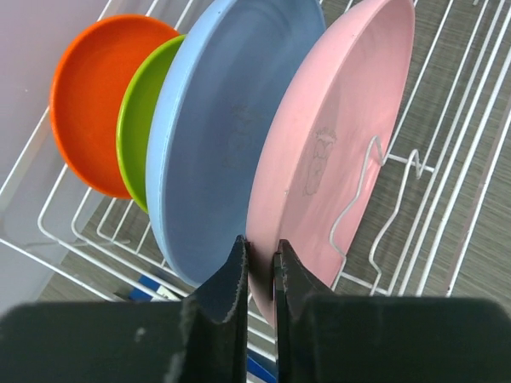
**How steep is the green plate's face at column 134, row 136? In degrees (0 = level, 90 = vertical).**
74 degrees

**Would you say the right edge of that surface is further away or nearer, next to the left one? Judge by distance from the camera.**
Further away

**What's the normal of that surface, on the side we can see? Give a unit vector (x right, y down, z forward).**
[0.80, 0.19, -0.57]

